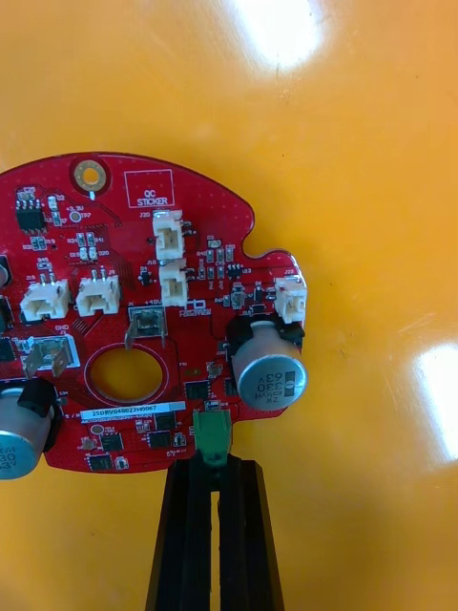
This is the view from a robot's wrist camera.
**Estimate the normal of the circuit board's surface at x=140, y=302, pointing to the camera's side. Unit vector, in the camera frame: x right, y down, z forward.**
(0.12, 0.43, -0.89)

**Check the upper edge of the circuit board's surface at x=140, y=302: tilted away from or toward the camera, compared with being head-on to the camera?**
Toward the camera

